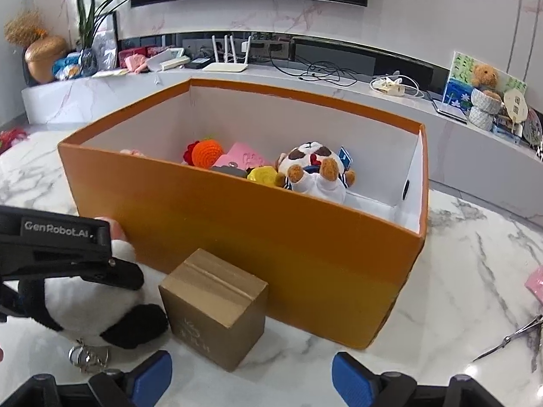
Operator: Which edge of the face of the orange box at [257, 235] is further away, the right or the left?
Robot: The left edge.
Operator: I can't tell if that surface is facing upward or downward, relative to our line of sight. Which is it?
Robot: Downward.
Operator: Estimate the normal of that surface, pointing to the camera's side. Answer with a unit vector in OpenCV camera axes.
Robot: x=-0.39, y=0.50, z=-0.77
